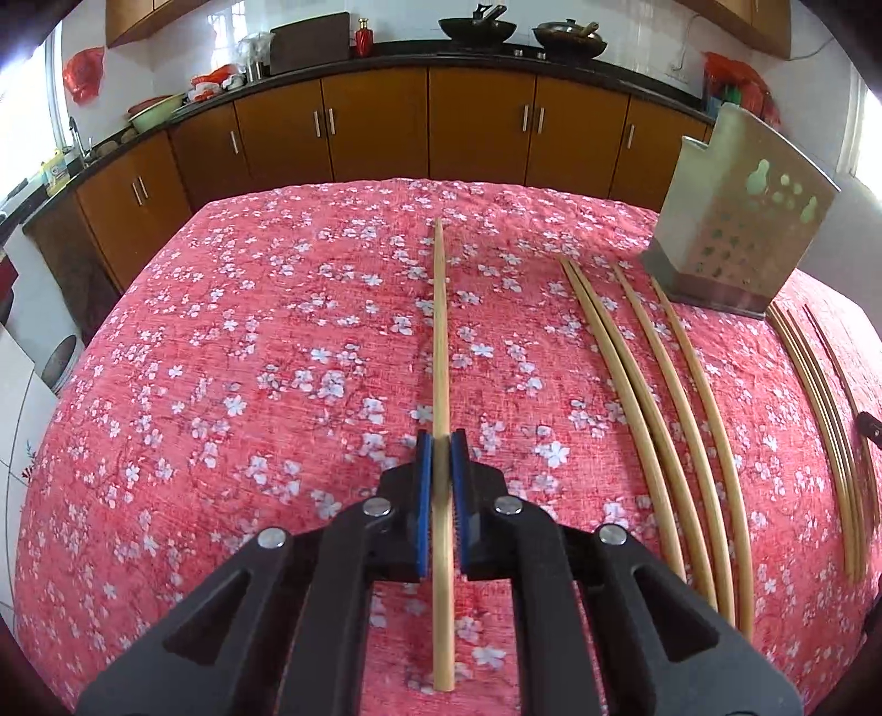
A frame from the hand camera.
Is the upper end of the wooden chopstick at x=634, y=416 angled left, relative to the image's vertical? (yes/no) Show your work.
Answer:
Ends: upper x=561, y=258; lower x=677, y=583
Result: yes
